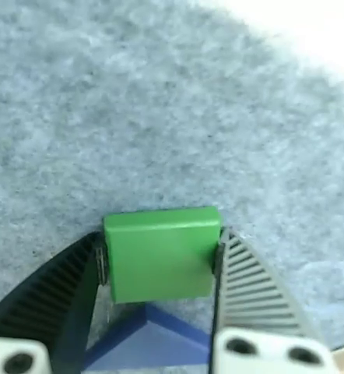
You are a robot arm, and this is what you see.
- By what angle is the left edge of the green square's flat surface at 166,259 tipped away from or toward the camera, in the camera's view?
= 7° toward
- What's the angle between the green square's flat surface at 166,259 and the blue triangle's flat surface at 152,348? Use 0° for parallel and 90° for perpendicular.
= 1°
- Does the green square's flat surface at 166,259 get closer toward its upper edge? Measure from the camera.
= Yep
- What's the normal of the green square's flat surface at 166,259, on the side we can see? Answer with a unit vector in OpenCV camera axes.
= [0.11, 0.57, -0.82]
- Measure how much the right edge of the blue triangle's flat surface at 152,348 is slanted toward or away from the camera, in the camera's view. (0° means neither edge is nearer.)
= 6° away
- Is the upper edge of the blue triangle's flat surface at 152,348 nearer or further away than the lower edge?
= Nearer
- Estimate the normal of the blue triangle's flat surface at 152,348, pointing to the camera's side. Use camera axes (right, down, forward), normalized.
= [0.11, 0.58, -0.81]
